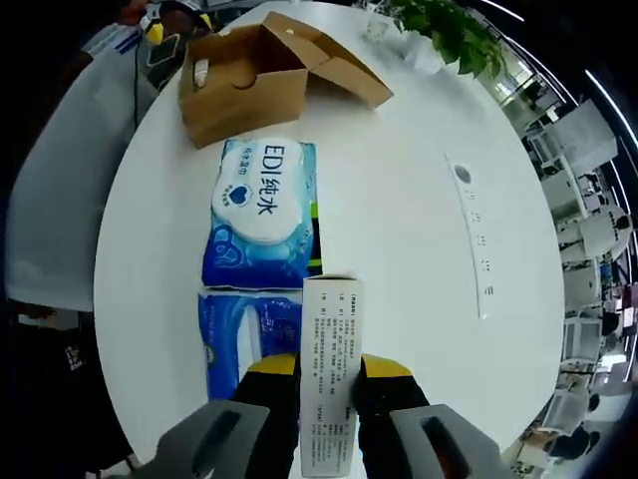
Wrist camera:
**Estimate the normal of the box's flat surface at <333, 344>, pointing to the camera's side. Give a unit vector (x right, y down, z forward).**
x=0.01, y=-0.35, z=-0.94

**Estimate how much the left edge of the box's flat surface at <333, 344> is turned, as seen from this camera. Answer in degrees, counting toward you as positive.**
4

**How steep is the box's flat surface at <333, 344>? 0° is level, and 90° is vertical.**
10°

